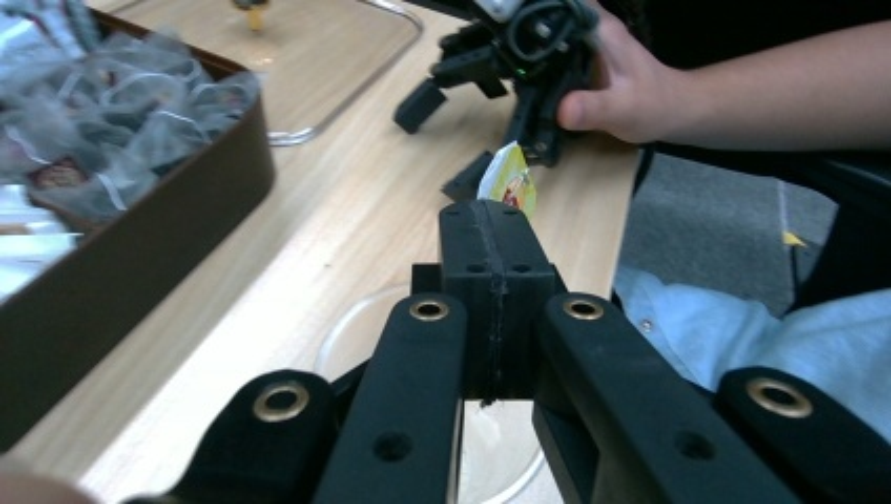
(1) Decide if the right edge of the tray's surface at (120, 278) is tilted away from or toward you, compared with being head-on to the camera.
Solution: away
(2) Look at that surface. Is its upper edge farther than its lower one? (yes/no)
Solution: no
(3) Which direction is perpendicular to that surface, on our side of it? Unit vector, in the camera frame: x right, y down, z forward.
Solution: (0.91, 0.38, -0.17)
